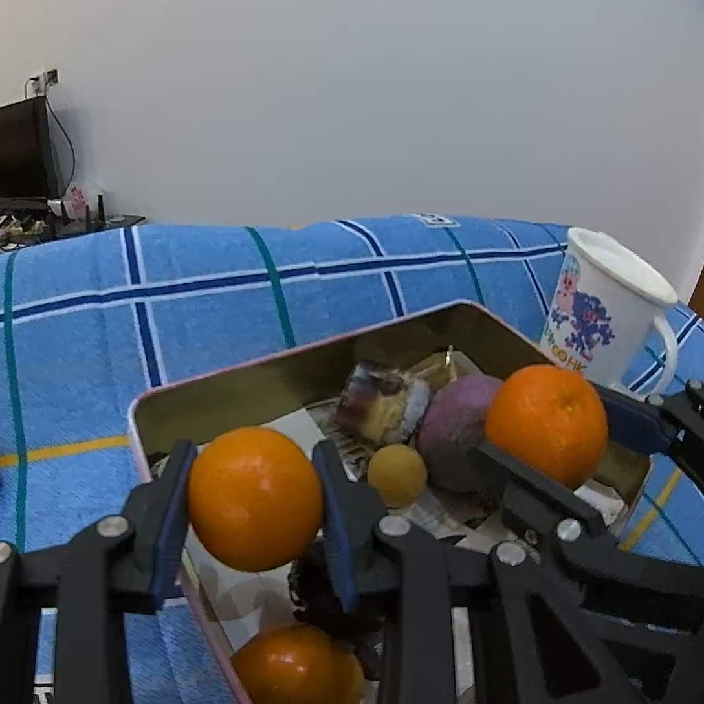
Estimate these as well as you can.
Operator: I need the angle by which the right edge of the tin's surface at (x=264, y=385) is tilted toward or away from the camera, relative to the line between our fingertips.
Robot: 25° away.
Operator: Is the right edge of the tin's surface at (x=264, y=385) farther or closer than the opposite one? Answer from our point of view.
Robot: Farther.
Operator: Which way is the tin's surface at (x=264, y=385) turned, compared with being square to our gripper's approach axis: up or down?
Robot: Down.
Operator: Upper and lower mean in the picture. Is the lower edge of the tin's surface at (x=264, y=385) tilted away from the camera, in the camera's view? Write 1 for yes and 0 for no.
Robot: 1
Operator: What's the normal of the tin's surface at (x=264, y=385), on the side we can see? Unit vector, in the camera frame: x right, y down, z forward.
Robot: x=0.58, y=0.62, z=-0.53
